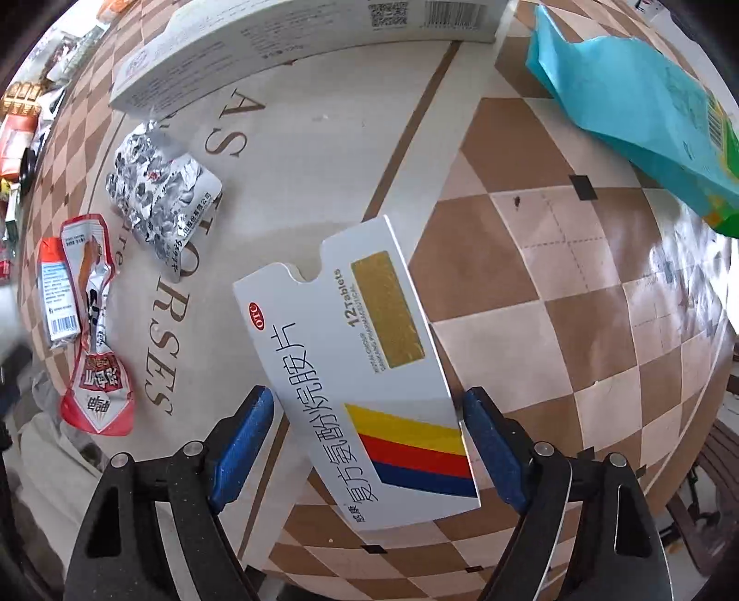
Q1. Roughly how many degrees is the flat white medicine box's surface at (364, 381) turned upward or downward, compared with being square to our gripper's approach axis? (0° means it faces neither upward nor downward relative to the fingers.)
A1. Upward by 5°

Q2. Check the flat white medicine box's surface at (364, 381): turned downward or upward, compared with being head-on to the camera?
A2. Downward

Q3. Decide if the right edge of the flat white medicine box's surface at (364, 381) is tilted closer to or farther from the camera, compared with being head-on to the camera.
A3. Closer to the camera

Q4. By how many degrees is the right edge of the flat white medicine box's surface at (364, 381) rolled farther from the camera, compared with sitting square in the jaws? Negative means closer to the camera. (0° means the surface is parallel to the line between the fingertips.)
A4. -10

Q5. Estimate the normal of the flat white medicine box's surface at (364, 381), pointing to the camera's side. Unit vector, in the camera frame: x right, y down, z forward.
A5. [-0.16, 0.12, -0.98]

